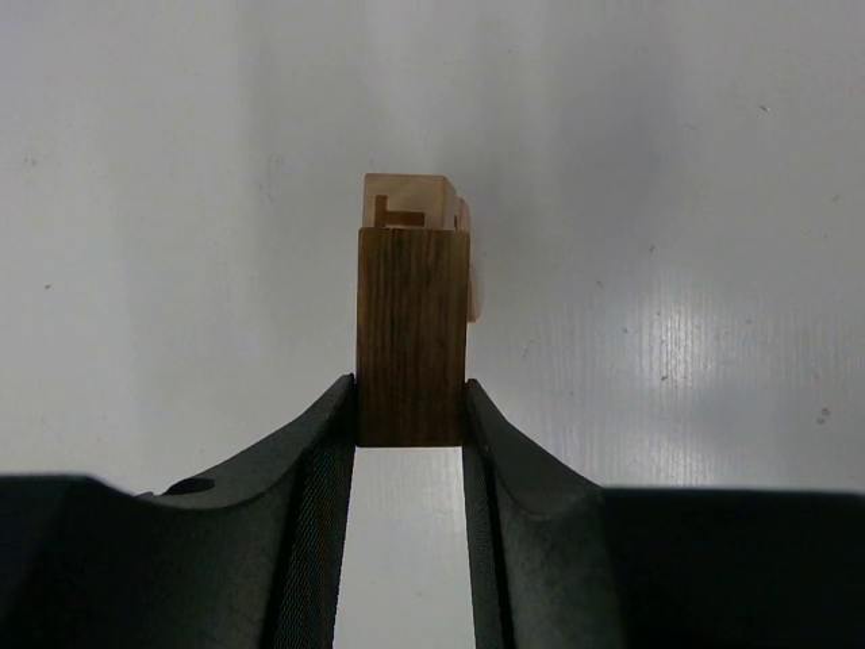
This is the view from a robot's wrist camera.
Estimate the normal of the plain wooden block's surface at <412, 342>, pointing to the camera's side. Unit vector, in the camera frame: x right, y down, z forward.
x=0.07, y=0.08, z=-0.99
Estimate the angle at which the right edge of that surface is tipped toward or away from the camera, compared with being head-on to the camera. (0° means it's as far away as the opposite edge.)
2 degrees away from the camera
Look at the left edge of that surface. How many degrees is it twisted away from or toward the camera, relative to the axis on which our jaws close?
4 degrees toward the camera
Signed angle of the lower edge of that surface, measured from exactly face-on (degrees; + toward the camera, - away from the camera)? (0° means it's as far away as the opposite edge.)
-6
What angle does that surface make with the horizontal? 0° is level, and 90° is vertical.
13 degrees
